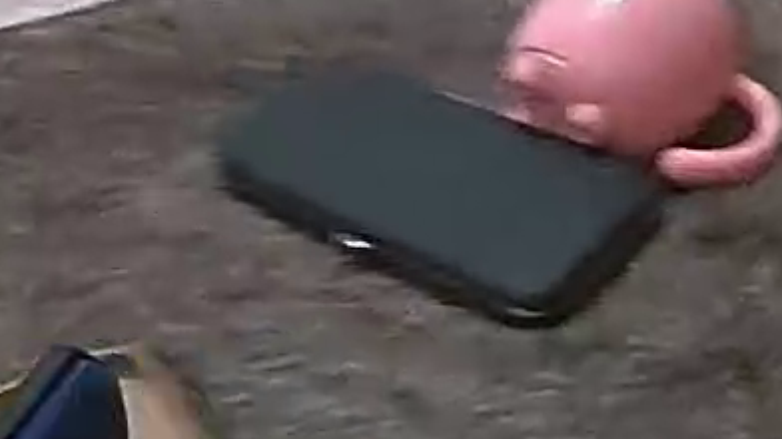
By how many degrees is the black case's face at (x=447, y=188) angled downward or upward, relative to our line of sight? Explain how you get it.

Normal (right, down, forward): [-0.12, -0.77, -0.63]
Result: Up by 52°

